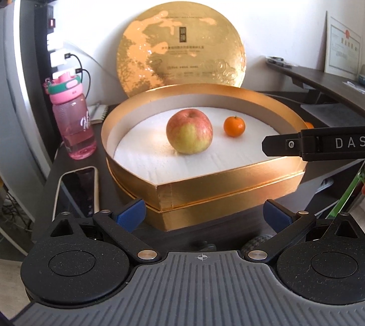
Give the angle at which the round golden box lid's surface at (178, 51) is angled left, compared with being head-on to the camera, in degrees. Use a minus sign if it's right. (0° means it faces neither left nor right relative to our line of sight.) -6
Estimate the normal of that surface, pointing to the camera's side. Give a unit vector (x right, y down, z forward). [0.13, 0.32, -0.94]
